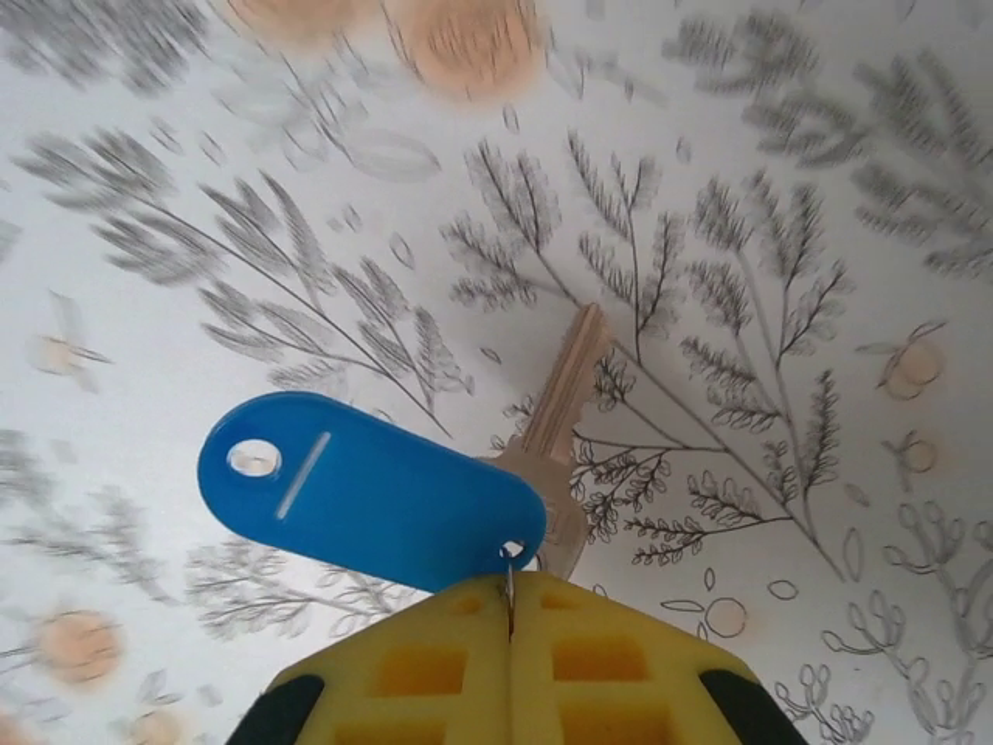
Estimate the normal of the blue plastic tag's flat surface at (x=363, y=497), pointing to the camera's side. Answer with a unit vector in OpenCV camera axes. [0.24, 0.26, -0.94]
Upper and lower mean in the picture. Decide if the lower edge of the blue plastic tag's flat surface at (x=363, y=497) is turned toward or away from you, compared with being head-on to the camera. Away
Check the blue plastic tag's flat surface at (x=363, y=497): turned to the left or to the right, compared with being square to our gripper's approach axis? Right
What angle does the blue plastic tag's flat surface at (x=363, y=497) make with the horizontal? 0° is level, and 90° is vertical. 20°
